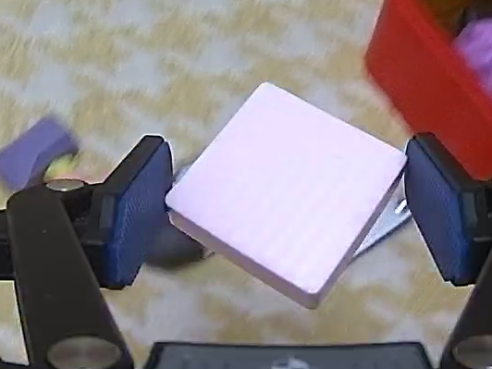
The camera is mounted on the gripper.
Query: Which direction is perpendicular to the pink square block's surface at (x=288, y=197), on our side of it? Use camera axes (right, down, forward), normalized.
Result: [-0.08, -0.45, -0.89]
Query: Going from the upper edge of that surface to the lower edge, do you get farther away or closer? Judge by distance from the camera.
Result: closer
